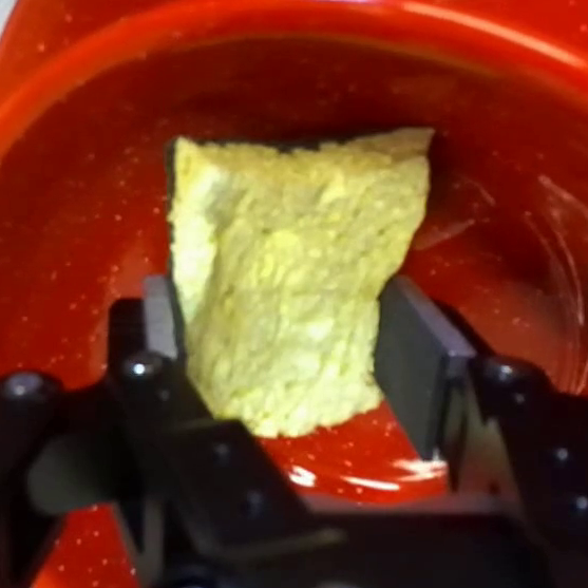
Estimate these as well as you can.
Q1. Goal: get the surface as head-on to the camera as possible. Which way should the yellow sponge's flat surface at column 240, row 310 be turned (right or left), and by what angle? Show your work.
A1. Normal (right, down, forward): x=0.36, y=0.35, z=-0.86
Result: turn it 19° left

